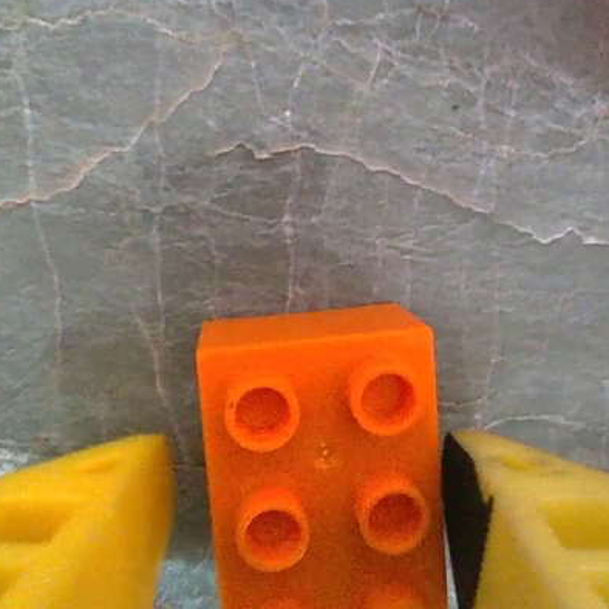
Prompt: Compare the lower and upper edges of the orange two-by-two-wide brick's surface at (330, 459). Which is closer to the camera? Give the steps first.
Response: Normal (right, down, forward): x=0.10, y=0.16, z=-0.98
Result: upper

